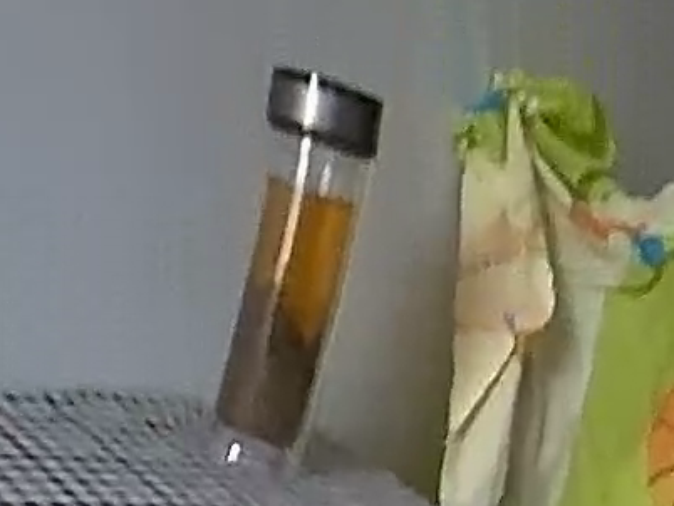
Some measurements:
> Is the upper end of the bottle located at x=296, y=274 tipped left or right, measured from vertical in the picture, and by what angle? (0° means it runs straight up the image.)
13° right
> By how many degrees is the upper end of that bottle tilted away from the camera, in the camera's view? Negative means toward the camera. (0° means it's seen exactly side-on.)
-5
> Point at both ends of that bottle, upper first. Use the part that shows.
x=332, y=78 and x=244, y=467
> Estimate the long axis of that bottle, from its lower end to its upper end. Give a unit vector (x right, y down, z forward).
[0.29, -0.96, -0.04]
